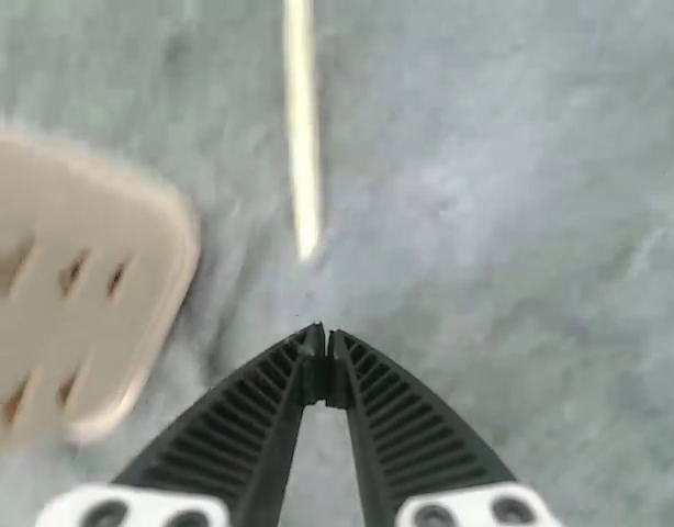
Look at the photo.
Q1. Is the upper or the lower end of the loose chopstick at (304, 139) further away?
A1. upper

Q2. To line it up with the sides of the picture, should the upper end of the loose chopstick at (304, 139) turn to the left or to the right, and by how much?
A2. turn it right by 3 degrees

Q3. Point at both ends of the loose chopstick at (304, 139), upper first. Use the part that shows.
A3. (296, 0) and (311, 260)

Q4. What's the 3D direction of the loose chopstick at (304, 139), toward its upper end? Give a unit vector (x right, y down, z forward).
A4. [-0.06, -0.99, 0.12]

